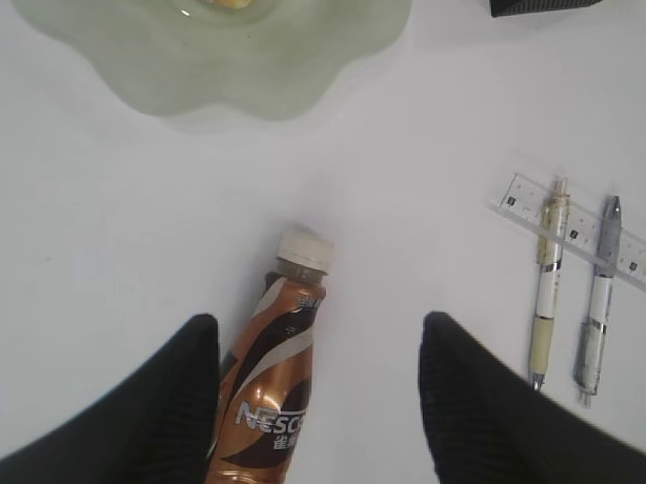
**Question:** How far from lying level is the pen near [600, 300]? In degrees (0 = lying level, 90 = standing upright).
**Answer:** 1 deg

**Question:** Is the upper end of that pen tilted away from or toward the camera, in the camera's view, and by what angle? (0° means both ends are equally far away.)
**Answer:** Toward the camera by 7 deg

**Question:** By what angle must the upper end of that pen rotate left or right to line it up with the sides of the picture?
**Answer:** Turn it left by 10 deg

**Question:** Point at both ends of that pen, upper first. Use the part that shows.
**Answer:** [618, 197] and [582, 406]

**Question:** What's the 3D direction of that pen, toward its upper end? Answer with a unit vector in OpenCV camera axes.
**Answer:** (0.14, -0.99, -0.10)

